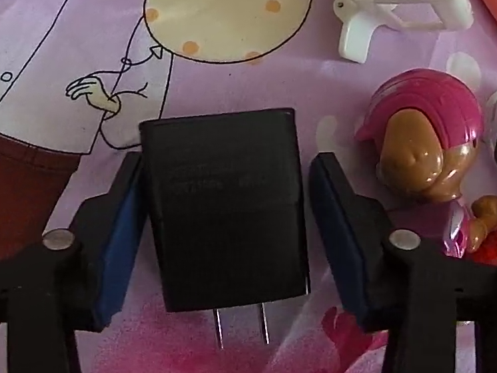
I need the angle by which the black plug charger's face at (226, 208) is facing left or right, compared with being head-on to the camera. 0 deg
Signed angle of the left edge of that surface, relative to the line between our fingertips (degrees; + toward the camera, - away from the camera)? -1
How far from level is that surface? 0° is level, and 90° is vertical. 11 deg
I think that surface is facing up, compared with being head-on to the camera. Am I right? no
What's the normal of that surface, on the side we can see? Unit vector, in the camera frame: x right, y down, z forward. [0.05, 0.10, -0.99]
